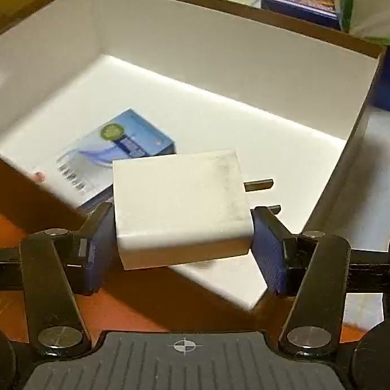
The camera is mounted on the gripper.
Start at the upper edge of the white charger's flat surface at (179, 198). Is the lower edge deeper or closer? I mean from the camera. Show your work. Normal (right, down, forward): [0.01, -0.58, -0.81]
Result: closer
